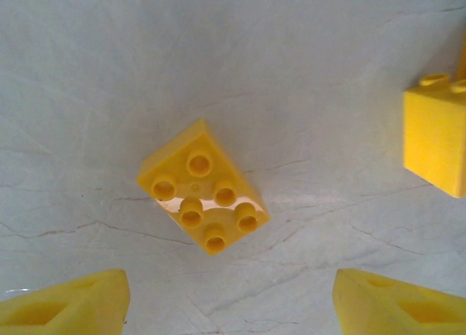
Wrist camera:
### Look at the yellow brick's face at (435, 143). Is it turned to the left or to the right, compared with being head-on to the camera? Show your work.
Normal (right, down, forward): (-0.95, 0.31, 0.01)
Result: Left

